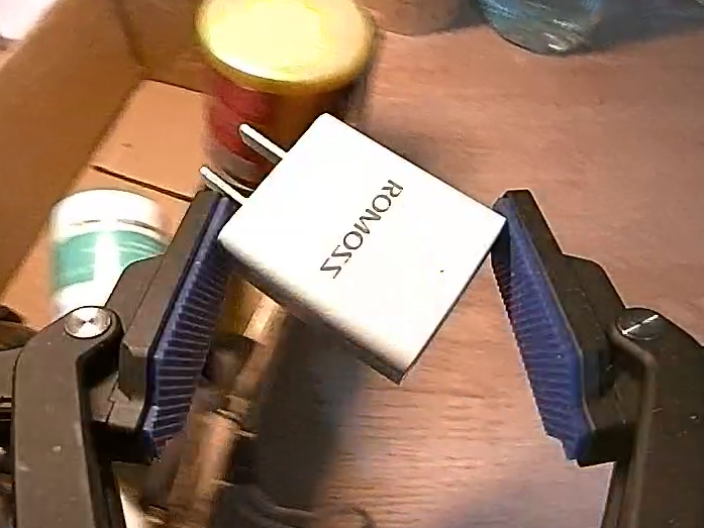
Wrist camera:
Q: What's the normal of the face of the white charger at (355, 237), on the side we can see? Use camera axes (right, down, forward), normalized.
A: [-0.02, -0.28, -0.96]
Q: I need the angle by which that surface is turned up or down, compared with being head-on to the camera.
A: Up by 19 degrees.
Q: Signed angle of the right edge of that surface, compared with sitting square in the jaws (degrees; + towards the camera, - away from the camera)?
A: 1
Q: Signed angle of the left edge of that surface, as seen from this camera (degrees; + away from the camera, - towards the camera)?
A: 1
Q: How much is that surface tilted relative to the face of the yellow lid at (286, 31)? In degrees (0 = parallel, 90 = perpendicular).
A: 15 degrees.
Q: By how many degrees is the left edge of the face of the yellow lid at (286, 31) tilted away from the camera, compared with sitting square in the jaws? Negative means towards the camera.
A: -10
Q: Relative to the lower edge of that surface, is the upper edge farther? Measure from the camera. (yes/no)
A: Yes.
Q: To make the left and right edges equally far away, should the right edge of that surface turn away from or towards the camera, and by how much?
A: Turn it towards the camera by 9 degrees.
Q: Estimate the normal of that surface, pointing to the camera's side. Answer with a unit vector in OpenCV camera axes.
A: [0.17, -0.44, -0.88]
